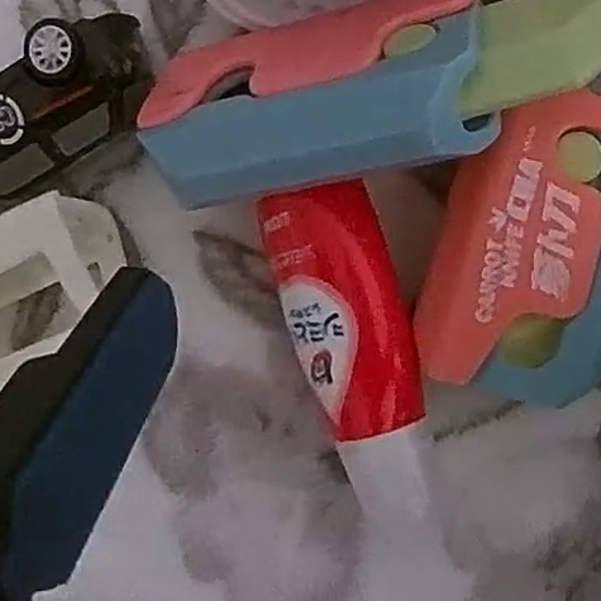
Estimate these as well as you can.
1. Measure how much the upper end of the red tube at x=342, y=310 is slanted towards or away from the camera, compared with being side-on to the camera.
Towards the camera by 1°
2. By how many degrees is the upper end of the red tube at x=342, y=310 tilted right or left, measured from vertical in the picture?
Left by 18°
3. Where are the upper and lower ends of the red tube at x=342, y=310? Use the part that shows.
x=303, y=184 and x=385, y=435
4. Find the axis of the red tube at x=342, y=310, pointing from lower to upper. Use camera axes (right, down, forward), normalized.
[-0.29, -0.96, 0.01]
